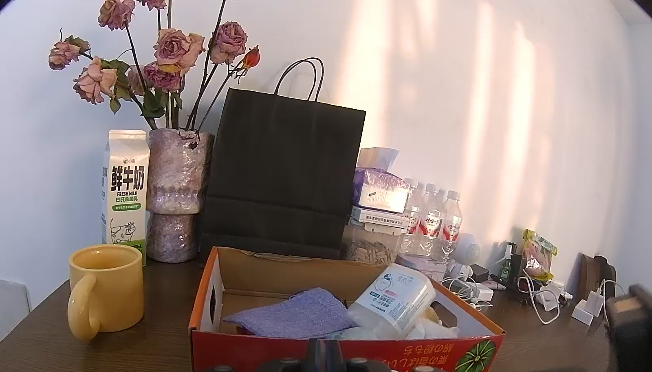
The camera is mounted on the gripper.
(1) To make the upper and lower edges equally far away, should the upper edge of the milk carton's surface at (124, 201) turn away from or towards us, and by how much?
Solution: Turn it away from us by 7 degrees
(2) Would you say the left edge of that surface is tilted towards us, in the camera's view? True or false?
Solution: True
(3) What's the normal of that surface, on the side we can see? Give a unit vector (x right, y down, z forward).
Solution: x=0.76, y=0.14, z=-0.64
